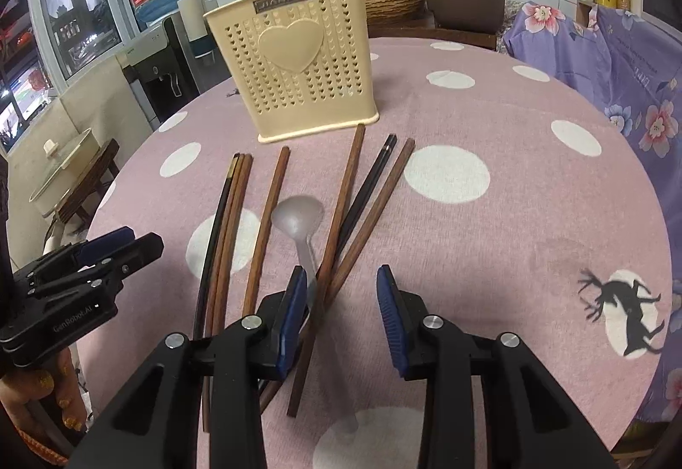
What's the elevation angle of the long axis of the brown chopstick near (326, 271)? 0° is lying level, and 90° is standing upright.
1 degree

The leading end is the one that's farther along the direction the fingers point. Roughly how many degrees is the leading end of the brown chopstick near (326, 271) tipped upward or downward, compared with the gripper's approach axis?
36 degrees upward

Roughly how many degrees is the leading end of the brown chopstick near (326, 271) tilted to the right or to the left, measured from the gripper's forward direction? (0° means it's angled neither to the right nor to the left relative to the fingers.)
13 degrees to the right

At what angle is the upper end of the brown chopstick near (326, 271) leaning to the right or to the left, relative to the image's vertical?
14 degrees to the right

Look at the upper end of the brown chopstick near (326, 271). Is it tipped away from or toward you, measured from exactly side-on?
away from me

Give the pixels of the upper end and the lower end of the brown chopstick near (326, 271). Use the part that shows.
(361, 124) and (291, 416)

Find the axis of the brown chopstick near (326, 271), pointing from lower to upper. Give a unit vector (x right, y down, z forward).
[0.19, -0.82, 0.54]

